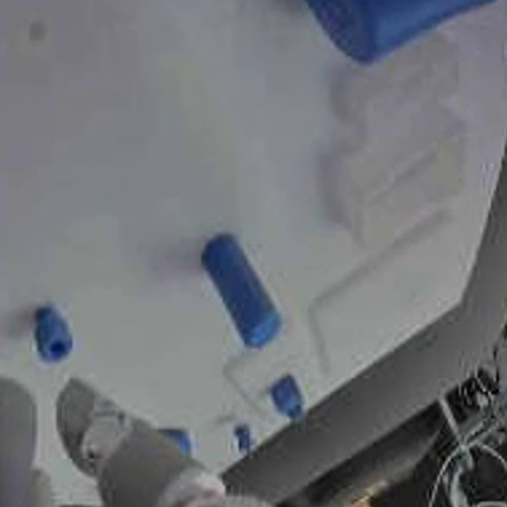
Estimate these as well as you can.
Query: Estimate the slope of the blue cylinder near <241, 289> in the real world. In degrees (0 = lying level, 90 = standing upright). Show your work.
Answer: Ends: upper <211, 239>; lower <269, 340>
Axis, lower to upper (right, down, forward): [-0.49, -0.65, 0.59]
Up: [0.49, 0.66, -0.57]
Result: 89 degrees.
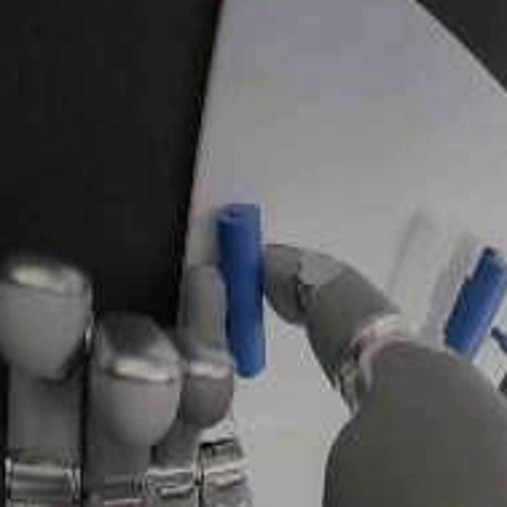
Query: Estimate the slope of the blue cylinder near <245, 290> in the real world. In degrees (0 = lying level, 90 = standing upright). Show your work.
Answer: Ends: upper <235, 204>; lower <255, 376>
Axis, lower to upper (right, down, forward): [-0.11, -0.89, -0.43]
Up: [0.41, 0.37, -0.83]
Result: 1 degree.
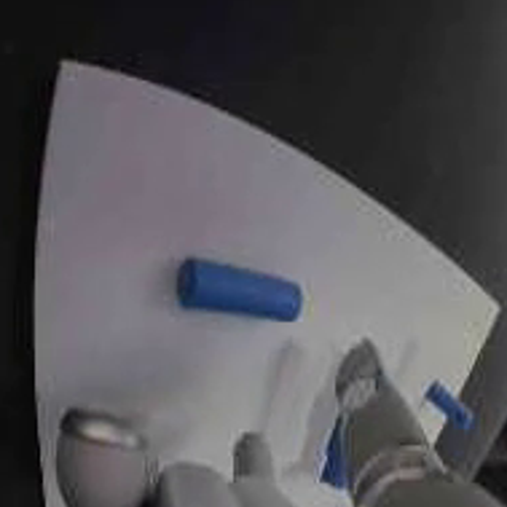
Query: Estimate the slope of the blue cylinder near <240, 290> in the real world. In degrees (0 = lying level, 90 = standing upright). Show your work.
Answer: Ends: right <300, 304>; left <179, 279>
Axis, left to right (right, down, forward): [0.81, 0.21, 0.56]
Up: [0.55, 0.27, -0.79]
Result: 4 degrees.
